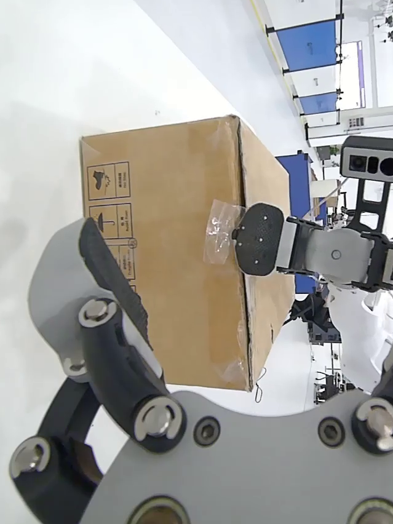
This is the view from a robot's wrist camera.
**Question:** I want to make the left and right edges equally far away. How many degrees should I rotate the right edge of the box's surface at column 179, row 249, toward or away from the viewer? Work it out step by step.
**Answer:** Normal (right, down, forward): x=-0.42, y=0.12, z=-0.90
Result: turn it 28 degrees away from the viewer

